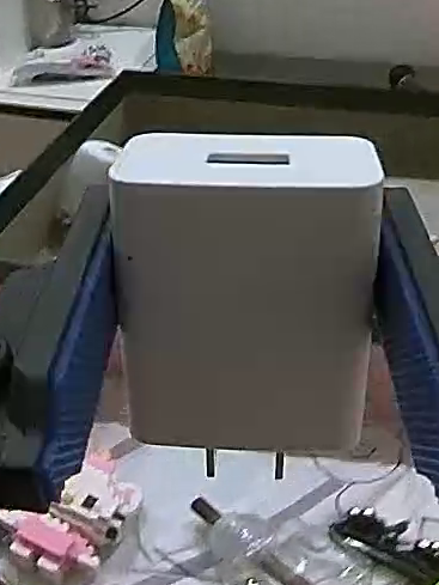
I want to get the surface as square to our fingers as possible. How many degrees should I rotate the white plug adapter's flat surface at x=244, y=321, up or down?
turn it down by 5°
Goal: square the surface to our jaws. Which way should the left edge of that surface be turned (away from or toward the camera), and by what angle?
turn it toward the camera by 4°
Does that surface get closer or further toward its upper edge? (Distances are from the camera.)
closer
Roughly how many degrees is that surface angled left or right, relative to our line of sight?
left by 5°
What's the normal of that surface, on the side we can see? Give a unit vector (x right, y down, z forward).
[-0.10, 0.51, -0.86]
